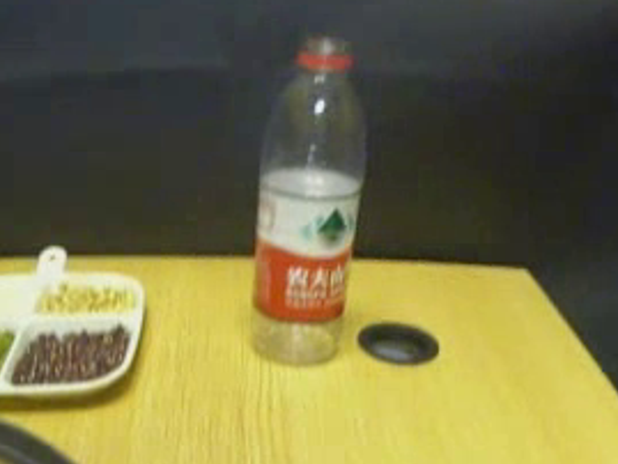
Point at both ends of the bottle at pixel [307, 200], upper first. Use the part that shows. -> [324, 37] and [290, 363]
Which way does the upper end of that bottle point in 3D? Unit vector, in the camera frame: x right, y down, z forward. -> [0.09, -0.98, -0.19]
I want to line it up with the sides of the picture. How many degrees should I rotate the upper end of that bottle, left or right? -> turn it 6 deg left
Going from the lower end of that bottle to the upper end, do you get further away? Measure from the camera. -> no
